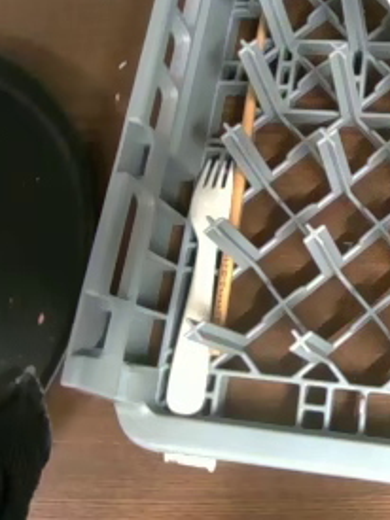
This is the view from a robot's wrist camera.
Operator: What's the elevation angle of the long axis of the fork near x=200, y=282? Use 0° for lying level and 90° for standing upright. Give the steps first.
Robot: Ends: upper x=215, y=158; lower x=184, y=415
Axis, lower to upper (right, down, forward): (0.11, -0.98, 0.16)
Up: (-0.34, -0.23, -0.91)
Result: 3°
